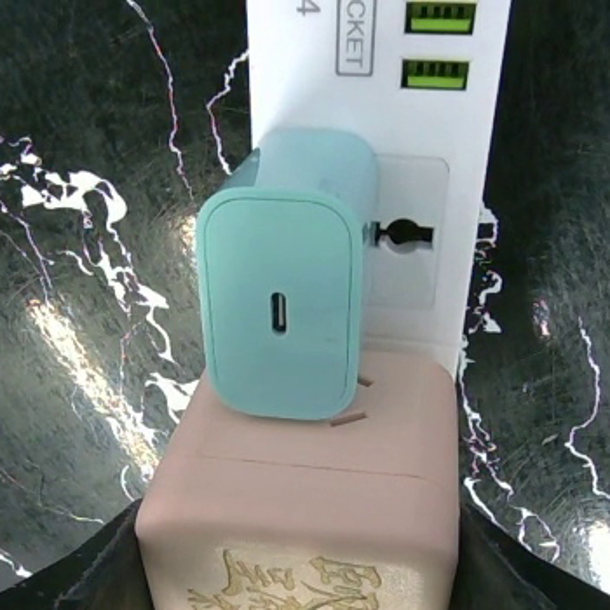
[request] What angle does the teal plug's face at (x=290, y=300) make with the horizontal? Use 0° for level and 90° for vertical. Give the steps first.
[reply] Normal (right, down, forward): x=-0.14, y=0.43, z=-0.89
Up: x=-0.19, y=0.42, z=-0.89
Result: 3 deg
